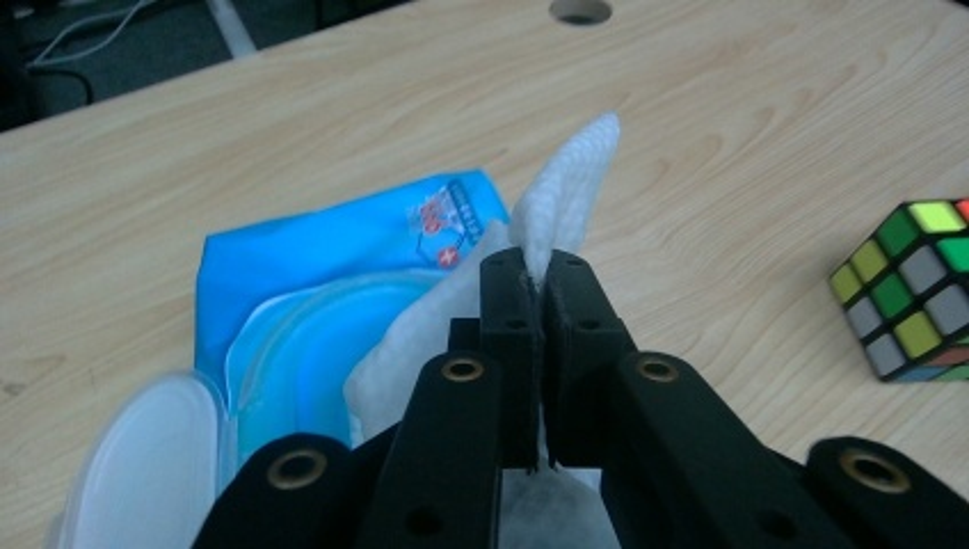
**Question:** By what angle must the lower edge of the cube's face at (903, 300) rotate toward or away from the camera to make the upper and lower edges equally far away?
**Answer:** Turn it toward the camera by 5°.

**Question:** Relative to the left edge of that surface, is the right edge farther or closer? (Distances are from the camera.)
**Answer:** Closer.

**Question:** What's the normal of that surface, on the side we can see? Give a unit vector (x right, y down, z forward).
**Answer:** x=-1.00, y=0.04, z=-0.02

